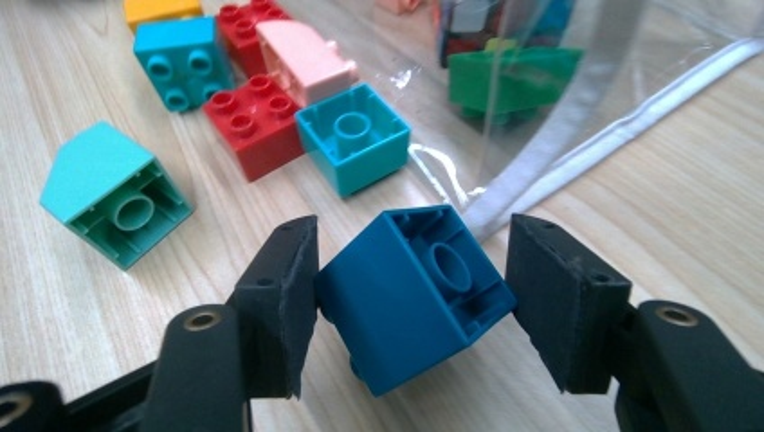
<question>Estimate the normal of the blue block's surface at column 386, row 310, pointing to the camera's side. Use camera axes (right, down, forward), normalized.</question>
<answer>[-0.58, 0.07, -0.81]</answer>
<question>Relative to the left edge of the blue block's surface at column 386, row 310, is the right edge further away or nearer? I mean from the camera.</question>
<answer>Nearer.</answer>
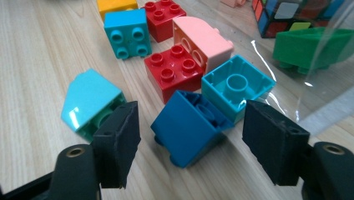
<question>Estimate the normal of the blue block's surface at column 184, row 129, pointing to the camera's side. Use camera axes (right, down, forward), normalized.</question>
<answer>[-0.57, -0.06, -0.82]</answer>
